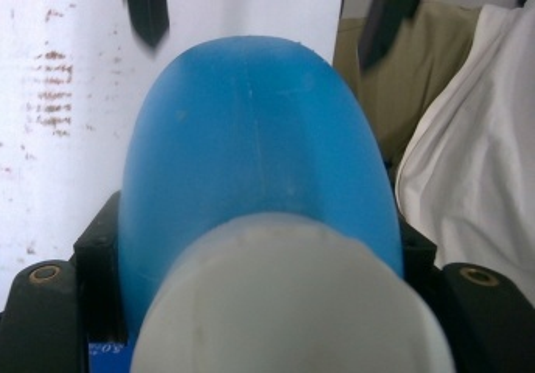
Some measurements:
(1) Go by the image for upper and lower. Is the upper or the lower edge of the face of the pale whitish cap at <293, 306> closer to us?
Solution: the lower edge
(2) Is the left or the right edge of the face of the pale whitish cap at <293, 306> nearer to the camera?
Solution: the left edge
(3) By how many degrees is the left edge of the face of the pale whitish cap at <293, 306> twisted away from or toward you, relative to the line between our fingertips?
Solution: 0°
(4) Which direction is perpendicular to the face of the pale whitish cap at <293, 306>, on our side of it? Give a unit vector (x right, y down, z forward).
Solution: [0.15, -0.52, -0.84]
